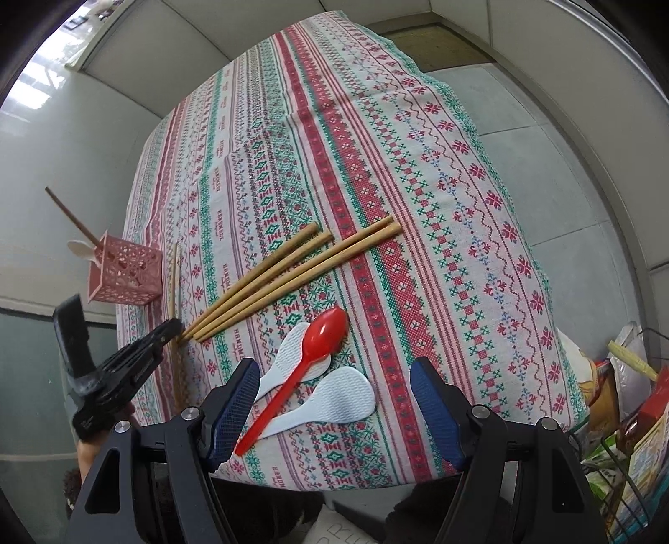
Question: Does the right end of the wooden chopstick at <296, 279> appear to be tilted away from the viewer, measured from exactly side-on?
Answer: no

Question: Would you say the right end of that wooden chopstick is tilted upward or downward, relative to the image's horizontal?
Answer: upward

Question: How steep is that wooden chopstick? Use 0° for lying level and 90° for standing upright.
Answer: 0 degrees

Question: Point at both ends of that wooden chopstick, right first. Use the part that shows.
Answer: <399, 223> and <195, 339>

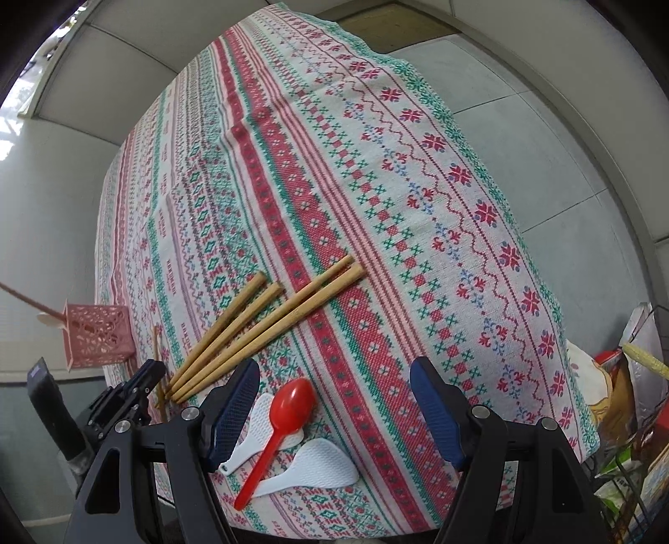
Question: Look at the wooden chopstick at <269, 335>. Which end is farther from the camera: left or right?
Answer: the left end

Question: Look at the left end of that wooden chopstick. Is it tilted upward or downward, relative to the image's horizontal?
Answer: downward

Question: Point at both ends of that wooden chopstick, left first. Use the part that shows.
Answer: <177, 403> and <363, 267>

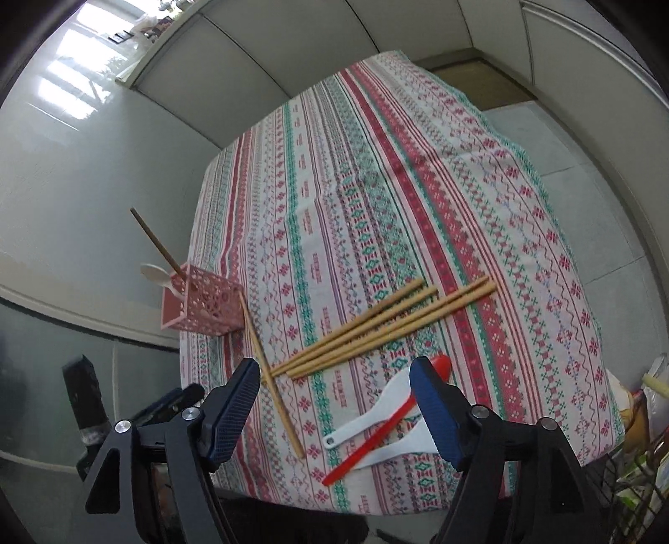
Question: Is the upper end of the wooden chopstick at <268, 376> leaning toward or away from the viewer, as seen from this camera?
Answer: away from the viewer

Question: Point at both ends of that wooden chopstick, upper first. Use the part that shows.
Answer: <239, 292> and <303, 458>

